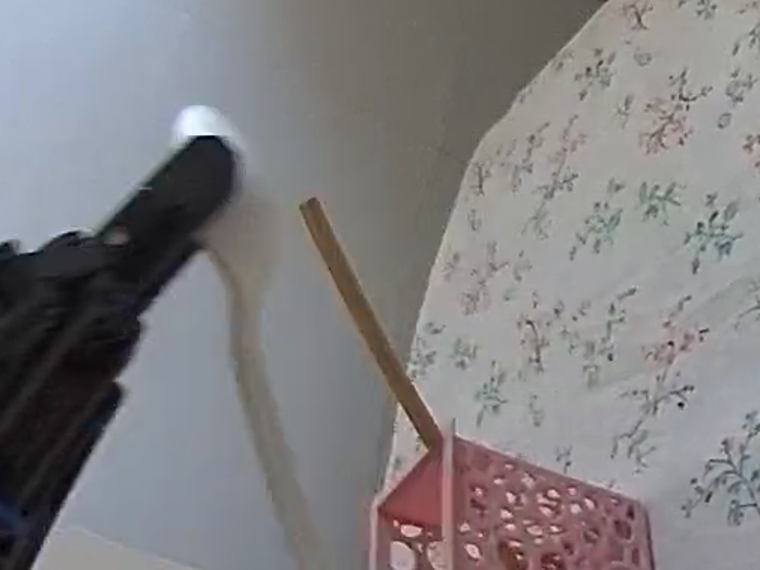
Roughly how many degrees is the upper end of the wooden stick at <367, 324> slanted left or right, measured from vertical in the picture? 28 deg left
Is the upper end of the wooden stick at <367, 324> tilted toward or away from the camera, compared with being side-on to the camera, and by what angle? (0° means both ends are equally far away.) 4 deg toward
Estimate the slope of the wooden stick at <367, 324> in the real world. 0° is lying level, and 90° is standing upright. 50 deg
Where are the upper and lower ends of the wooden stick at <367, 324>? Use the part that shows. <304, 199> and <438, 446>
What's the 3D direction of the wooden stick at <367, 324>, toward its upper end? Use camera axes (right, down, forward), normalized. x=-0.49, y=-0.87, z=-0.05
